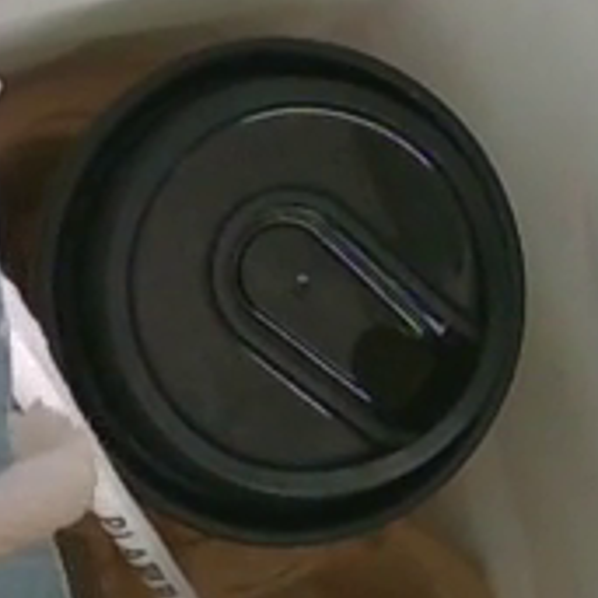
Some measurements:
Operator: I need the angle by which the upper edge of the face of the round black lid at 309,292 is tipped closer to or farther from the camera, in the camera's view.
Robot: 3 degrees farther.
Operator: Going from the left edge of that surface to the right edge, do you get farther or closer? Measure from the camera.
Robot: Farther.
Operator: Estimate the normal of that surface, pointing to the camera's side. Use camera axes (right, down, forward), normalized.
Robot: x=0.32, y=-0.05, z=-0.95
